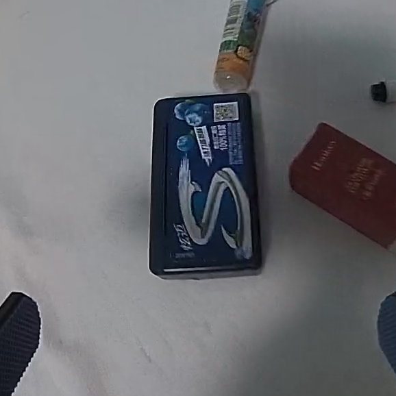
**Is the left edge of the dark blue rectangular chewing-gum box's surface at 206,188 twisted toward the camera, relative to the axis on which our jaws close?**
No

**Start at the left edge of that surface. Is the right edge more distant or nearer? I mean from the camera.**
Nearer

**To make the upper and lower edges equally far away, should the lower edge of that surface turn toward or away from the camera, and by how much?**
Turn it 21 degrees away from the camera

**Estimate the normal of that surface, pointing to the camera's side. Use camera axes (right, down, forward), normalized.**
[-0.15, -0.34, -0.93]

